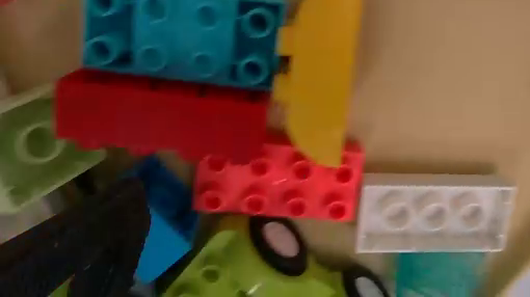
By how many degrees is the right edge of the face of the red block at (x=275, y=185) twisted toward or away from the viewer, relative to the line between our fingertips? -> away by 6°
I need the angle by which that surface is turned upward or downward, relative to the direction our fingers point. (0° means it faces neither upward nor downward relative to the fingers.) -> up by 16°
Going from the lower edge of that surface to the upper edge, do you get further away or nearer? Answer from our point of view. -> nearer
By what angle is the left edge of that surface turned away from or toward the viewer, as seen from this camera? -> away by 3°
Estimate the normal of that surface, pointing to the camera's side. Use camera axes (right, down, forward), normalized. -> (-0.07, 0.40, -0.92)
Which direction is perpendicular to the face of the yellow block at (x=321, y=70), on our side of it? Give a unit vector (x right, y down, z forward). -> (-0.14, 0.43, -0.89)
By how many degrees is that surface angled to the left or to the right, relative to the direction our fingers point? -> right by 2°
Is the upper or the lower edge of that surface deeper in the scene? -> lower
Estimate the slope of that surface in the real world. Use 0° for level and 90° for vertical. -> 4°
